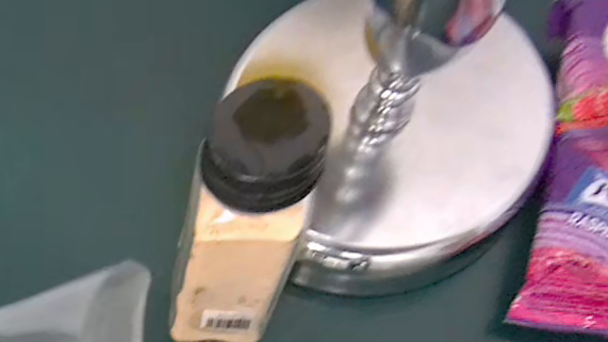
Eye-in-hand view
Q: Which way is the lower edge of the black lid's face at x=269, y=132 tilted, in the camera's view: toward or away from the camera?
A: Toward the camera.
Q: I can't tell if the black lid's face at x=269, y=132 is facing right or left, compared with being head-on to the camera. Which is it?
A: Right.
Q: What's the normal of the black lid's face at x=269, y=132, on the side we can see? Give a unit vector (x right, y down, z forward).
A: x=0.24, y=-0.51, z=-0.83
